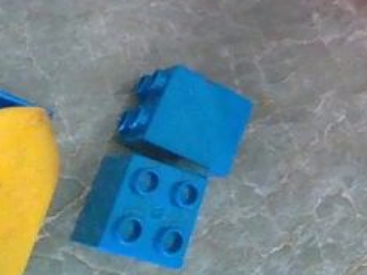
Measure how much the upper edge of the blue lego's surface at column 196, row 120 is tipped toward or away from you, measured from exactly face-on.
4° away.
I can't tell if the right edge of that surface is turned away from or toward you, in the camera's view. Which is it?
Away.
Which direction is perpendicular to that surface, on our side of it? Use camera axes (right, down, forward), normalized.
(0.38, -0.05, -0.92)
